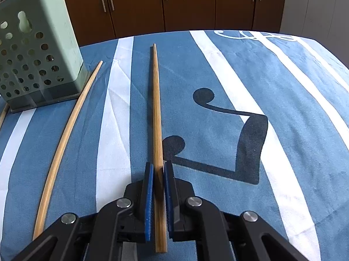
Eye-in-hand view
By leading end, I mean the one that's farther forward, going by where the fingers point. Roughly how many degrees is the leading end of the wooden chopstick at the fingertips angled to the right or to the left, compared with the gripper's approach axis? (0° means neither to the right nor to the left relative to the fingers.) To the left by 2°.
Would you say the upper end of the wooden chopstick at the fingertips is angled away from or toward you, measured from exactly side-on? Away from me.
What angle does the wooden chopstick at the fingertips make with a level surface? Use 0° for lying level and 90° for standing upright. 0°.
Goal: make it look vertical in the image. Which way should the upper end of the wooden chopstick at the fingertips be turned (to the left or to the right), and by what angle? Turn it to the right by 2°.
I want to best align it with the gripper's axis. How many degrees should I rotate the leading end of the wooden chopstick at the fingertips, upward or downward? Turn it downward by 35°.
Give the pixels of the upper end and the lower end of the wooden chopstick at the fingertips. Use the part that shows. <154, 43> and <161, 252>
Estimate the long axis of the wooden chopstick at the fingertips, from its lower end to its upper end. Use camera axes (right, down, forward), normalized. x=-0.08, y=-0.78, z=0.61
